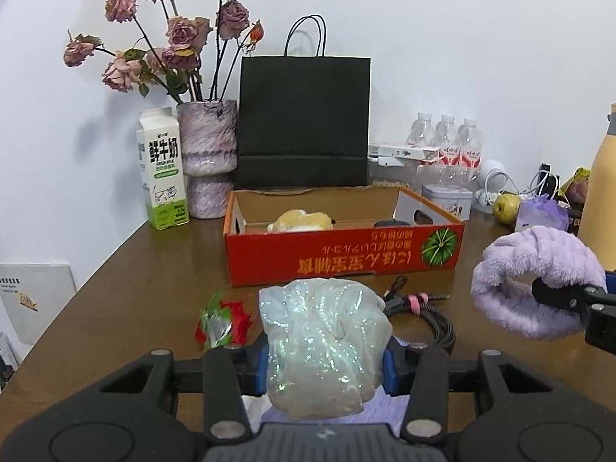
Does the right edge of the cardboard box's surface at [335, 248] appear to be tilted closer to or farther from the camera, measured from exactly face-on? farther
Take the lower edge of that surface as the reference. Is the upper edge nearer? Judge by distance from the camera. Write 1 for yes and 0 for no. 1
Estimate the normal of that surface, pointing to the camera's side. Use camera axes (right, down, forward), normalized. (0.17, 0.39, -0.90)
